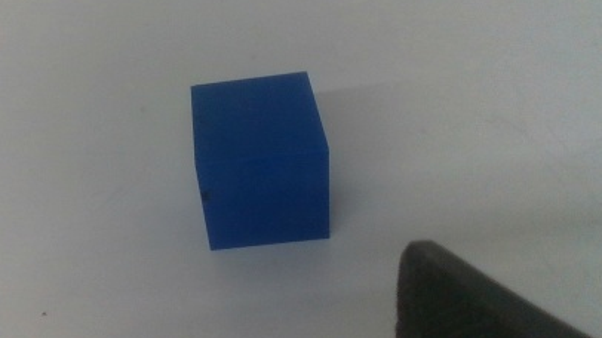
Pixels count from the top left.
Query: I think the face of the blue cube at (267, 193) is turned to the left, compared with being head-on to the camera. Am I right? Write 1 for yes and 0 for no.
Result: 0
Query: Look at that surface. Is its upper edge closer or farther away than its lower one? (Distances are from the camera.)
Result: closer
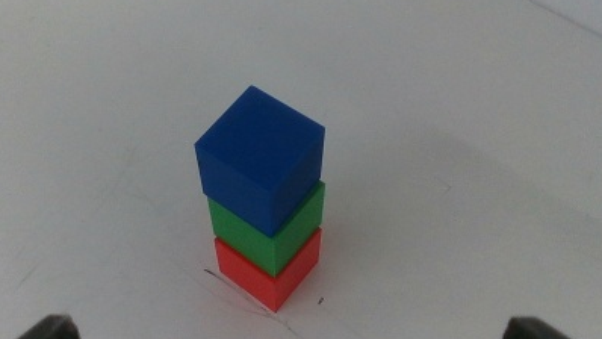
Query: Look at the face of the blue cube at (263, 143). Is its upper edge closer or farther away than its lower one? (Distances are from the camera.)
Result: farther away
